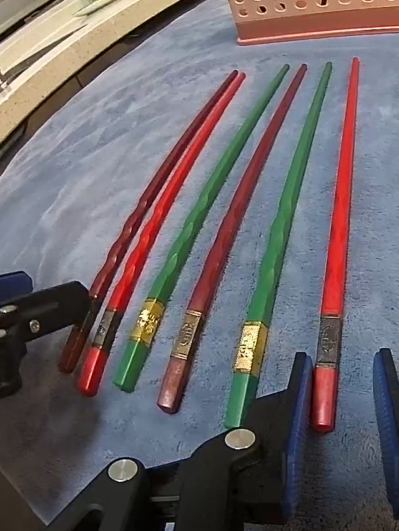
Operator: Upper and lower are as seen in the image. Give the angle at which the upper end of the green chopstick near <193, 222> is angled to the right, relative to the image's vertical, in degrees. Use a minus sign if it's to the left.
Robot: 27
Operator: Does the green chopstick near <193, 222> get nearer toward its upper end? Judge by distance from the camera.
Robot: no
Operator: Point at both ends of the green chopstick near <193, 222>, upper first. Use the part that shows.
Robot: <287, 65> and <122, 389>
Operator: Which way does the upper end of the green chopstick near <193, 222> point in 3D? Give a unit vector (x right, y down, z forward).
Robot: [0.36, -0.82, 0.45]
